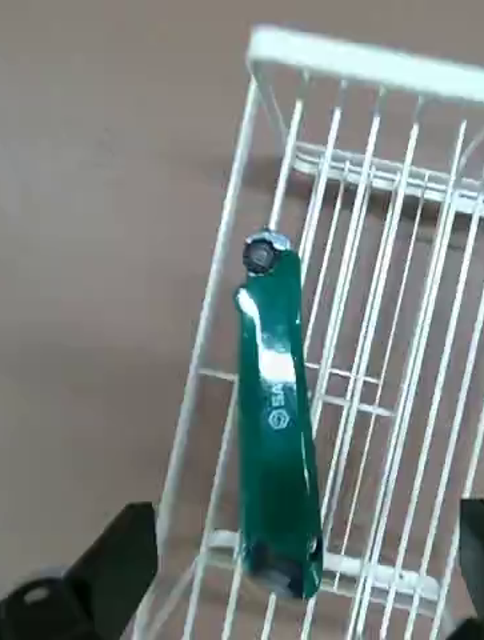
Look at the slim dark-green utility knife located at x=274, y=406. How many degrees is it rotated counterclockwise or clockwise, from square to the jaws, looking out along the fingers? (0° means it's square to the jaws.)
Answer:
2 degrees counterclockwise.
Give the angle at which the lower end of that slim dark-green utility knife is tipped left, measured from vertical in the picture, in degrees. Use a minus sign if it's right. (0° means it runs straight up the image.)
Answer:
-3
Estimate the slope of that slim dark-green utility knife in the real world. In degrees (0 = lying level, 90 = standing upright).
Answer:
3 degrees.
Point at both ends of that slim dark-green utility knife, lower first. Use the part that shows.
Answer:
x=283, y=600 and x=266, y=231
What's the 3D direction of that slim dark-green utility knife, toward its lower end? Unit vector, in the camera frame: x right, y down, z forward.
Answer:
[0.04, 1.00, -0.05]
